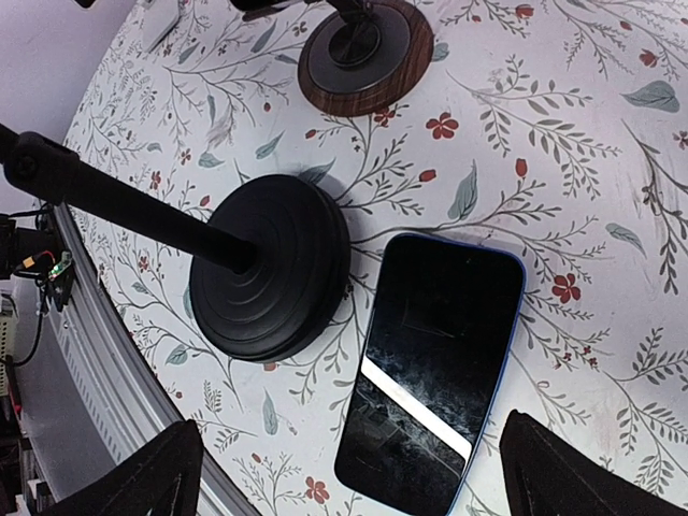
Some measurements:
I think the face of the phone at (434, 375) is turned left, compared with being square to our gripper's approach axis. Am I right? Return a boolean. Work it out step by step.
Normal (right, down, forward): (-0.48, -0.08, -0.88)
Fingers: (0.00, -0.43, 0.90)
Result: True
